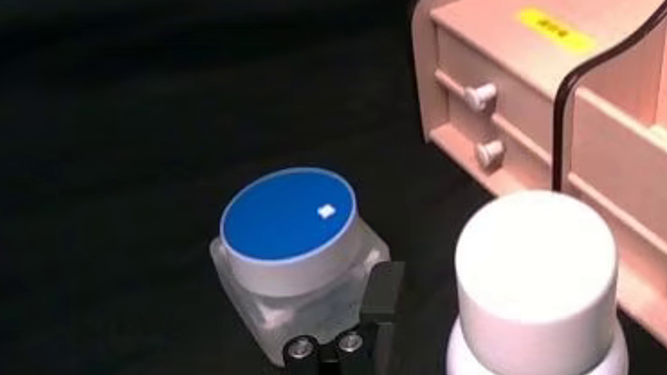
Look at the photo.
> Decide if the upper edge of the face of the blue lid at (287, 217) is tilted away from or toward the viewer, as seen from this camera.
away
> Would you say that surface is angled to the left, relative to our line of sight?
yep
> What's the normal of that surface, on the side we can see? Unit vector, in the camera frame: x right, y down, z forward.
(-0.17, -0.71, -0.68)
